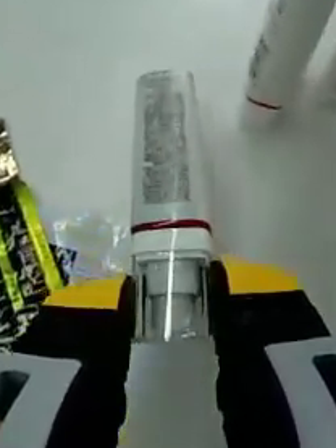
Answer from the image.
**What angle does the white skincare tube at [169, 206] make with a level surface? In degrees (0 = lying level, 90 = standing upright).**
2 degrees

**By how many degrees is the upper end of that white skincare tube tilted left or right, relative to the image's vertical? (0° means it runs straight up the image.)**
Left by 2 degrees

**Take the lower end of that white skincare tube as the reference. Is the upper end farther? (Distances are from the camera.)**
Yes

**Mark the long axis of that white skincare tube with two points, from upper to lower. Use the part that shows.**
[165, 71] and [172, 340]

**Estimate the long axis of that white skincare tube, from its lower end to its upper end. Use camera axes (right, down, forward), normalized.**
x=-0.02, y=-0.95, z=0.31

